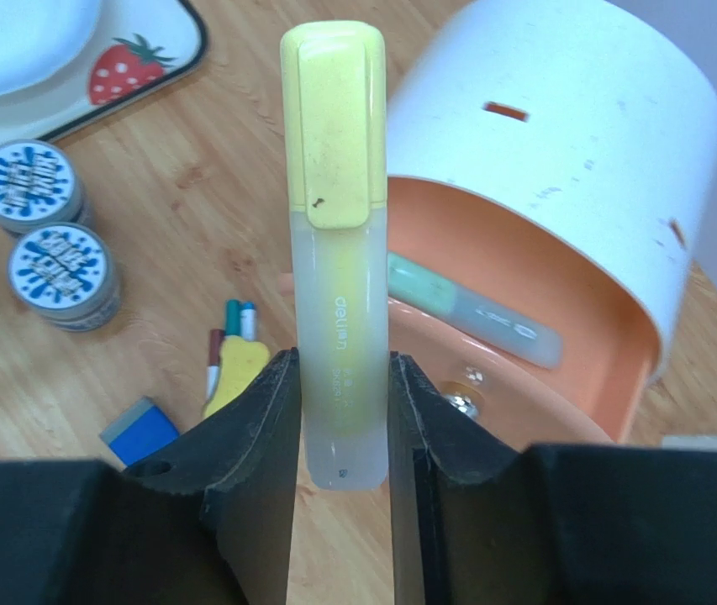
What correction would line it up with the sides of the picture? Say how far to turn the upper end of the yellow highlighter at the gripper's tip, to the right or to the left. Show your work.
Ends: upper (328,21); lower (348,490)
Result: turn it right by 2 degrees
